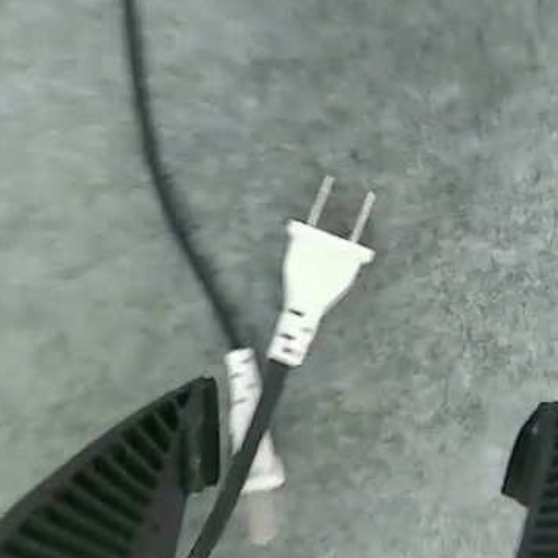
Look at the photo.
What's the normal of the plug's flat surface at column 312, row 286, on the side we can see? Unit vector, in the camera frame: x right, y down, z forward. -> [0.08, 0.14, -0.99]
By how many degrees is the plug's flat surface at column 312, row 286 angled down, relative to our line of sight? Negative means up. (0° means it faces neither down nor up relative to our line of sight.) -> 9
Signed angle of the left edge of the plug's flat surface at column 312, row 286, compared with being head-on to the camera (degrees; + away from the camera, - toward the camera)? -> -7
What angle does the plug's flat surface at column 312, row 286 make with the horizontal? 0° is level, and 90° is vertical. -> 4°
